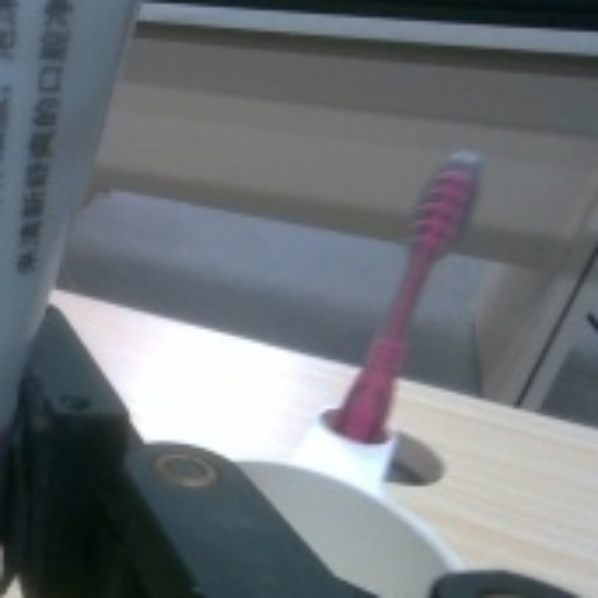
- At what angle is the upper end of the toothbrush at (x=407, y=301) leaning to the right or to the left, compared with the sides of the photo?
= right by 21 degrees
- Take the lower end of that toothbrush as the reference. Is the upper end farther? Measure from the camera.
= no
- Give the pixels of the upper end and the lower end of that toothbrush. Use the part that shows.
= (x=466, y=151) and (x=353, y=440)
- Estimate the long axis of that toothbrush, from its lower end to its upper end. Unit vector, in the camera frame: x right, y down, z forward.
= [0.25, -0.90, -0.37]
